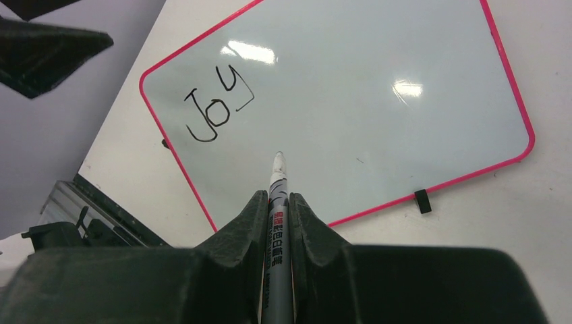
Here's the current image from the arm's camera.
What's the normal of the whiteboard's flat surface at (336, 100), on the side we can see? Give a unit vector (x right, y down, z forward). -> [-0.21, 0.25, -0.95]
